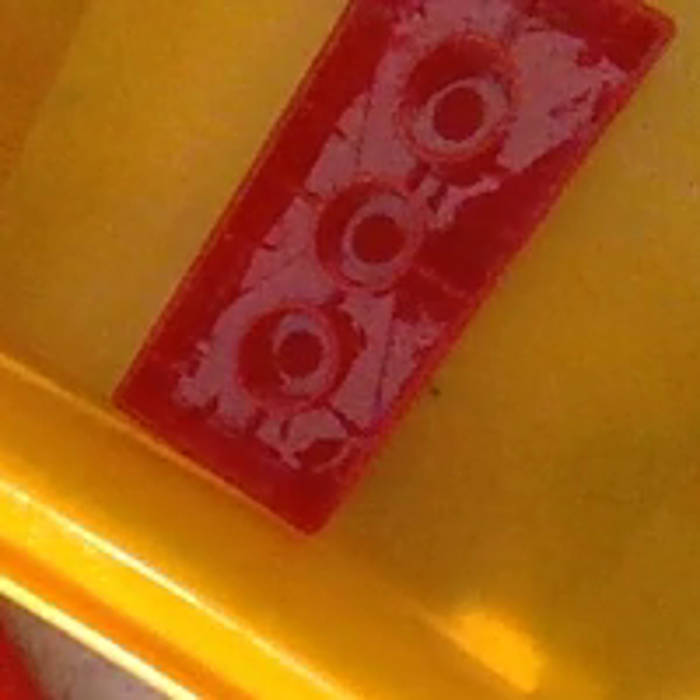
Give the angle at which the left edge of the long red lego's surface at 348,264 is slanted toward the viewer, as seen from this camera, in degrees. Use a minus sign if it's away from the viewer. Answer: -7
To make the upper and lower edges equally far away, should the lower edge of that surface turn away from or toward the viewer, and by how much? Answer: Turn it 2 degrees toward the viewer
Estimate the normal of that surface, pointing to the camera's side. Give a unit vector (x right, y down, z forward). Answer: (-0.11, 0.08, -0.99)
